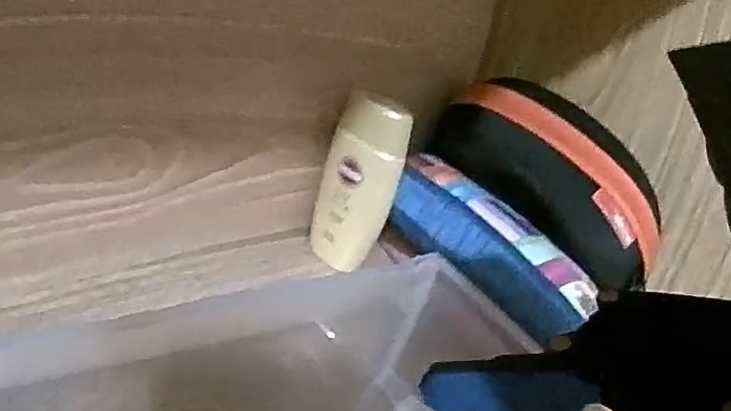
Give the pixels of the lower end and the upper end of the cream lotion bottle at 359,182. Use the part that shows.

332,268 and 382,96

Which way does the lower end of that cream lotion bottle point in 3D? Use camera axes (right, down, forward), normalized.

(-0.31, 0.88, 0.37)

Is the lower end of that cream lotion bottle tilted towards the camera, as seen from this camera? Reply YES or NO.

NO

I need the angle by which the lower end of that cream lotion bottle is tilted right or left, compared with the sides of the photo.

16 degrees left

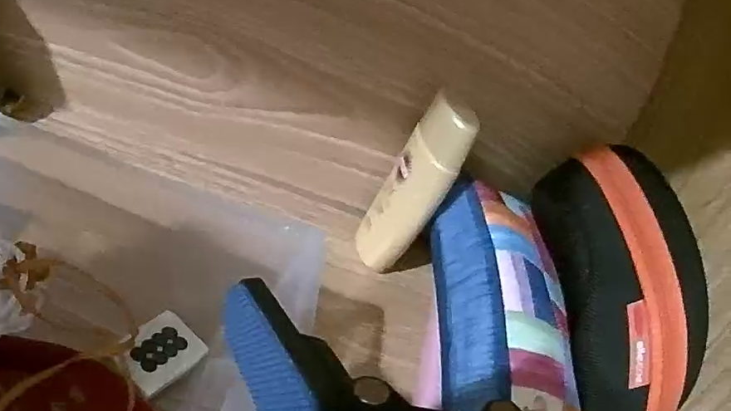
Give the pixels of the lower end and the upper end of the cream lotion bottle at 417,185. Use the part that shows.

364,263 and 464,105

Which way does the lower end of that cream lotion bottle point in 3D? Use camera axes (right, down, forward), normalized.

(-0.46, 0.70, 0.55)

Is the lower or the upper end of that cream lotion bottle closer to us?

the upper end

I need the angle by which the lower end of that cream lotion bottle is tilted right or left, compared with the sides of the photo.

32 degrees left

